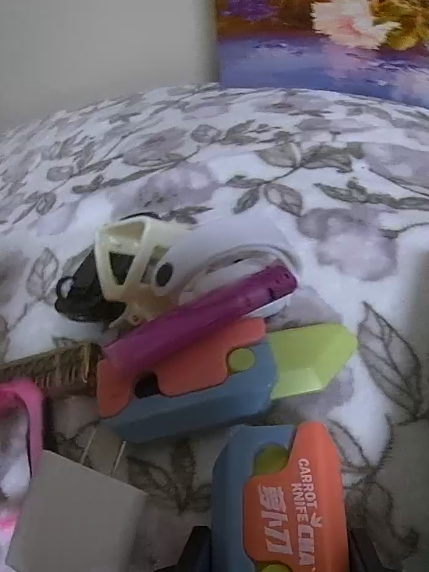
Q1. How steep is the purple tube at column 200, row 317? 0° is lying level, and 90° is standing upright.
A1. 6 deg

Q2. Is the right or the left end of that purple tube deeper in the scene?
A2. The right end

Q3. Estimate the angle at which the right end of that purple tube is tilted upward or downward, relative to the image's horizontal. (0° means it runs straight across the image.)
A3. Upward by 28 deg

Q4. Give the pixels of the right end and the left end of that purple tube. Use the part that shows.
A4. column 293, row 272 and column 111, row 368

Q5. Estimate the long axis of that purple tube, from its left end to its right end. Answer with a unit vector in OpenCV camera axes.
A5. x=0.86, y=-0.42, z=0.30

